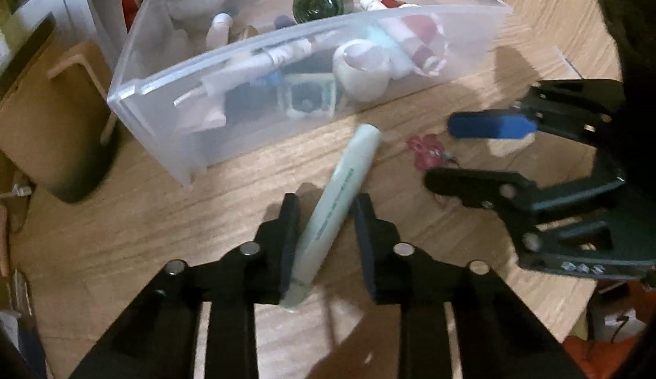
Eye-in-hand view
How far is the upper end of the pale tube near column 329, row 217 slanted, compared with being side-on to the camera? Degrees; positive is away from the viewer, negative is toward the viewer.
17
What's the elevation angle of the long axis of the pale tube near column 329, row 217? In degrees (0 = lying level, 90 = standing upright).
1°
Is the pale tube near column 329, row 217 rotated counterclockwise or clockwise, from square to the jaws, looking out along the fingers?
Clockwise
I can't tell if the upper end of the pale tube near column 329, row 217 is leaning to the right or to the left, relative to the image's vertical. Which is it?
To the right
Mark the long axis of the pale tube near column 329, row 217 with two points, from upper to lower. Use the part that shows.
column 370, row 124 and column 284, row 307
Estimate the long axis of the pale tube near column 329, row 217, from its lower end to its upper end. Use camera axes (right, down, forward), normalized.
(0.41, -0.85, 0.34)
